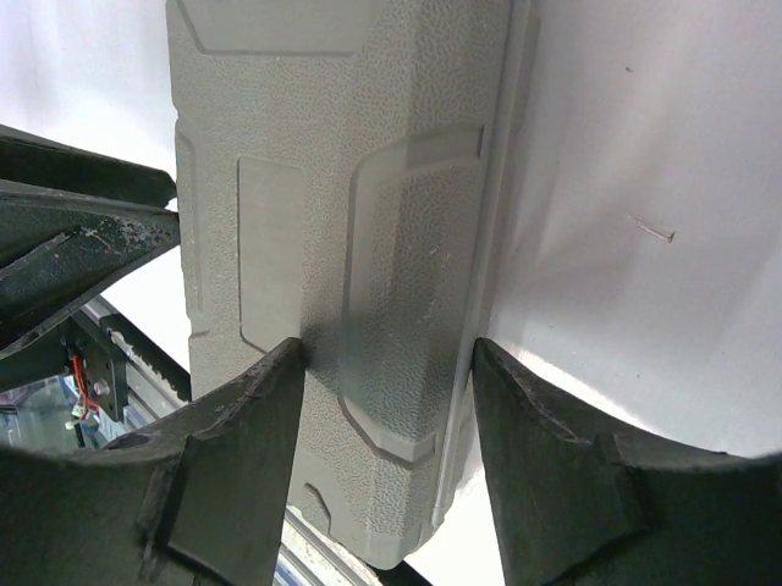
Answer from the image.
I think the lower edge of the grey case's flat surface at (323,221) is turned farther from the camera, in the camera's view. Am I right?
yes
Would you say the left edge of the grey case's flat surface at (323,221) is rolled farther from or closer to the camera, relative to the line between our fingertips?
farther
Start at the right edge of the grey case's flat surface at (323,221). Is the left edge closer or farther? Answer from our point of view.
farther
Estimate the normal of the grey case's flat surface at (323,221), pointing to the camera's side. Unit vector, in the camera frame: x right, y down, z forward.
(-0.62, 0.23, -0.75)
